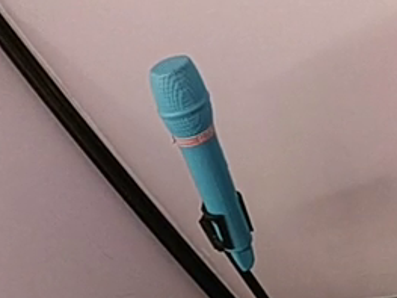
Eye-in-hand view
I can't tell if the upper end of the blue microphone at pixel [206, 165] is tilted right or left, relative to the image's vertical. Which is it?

Left

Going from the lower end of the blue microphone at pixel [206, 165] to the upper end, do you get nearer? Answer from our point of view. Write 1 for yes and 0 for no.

1

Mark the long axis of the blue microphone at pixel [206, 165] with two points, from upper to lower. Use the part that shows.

[168, 58] and [246, 271]

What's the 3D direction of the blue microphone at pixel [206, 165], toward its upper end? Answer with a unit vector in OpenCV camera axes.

[-0.30, -0.81, -0.51]

